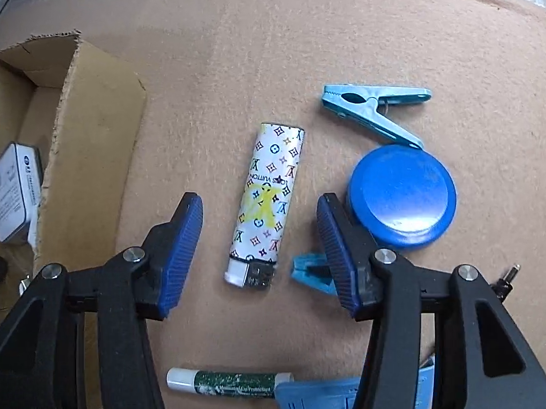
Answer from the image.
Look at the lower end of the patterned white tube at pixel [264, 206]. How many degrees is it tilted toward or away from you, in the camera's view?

4° away from me

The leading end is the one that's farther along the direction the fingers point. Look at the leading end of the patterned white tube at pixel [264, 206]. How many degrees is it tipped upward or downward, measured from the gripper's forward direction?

63° upward

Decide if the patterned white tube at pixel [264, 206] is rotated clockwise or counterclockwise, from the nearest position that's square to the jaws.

clockwise

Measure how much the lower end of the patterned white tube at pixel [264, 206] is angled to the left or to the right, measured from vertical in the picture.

13° to the left

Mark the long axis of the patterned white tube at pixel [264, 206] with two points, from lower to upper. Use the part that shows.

[244, 287] and [282, 124]

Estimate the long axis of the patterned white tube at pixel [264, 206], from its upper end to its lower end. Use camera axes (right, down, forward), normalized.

x=-0.22, y=0.97, z=0.05

